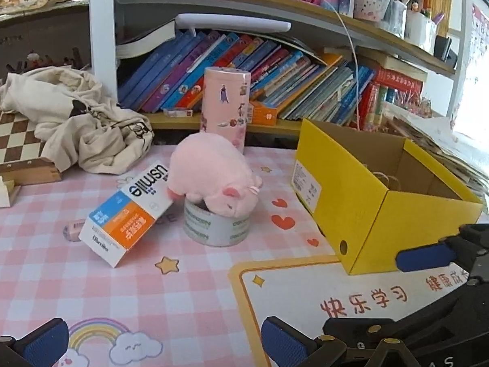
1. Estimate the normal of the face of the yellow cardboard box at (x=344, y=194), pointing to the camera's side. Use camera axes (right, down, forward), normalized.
(-0.96, 0.00, -0.29)
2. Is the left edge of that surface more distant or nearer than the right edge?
more distant
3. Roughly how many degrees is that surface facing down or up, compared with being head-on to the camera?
up by 2°
